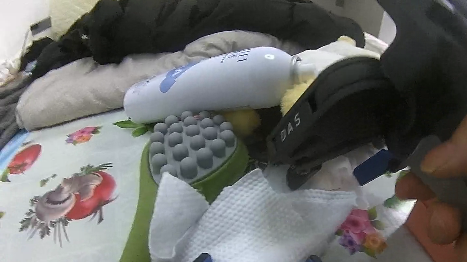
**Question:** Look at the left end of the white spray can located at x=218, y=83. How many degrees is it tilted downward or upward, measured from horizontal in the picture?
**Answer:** Downward by 13°

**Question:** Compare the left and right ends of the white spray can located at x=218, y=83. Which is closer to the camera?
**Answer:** The right end

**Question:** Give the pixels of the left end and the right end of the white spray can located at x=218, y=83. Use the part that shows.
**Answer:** x=124, y=111 and x=315, y=68

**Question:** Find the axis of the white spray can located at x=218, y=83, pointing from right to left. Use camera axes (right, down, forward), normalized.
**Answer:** (-0.88, 0.09, 0.48)

